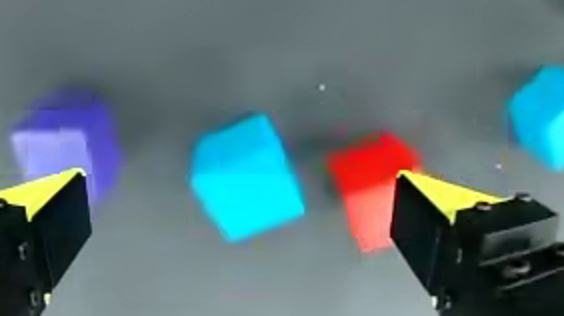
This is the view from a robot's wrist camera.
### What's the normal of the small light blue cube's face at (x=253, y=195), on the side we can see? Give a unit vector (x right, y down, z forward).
(0.15, 0.45, -0.88)

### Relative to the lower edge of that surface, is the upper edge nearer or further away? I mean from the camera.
Nearer.

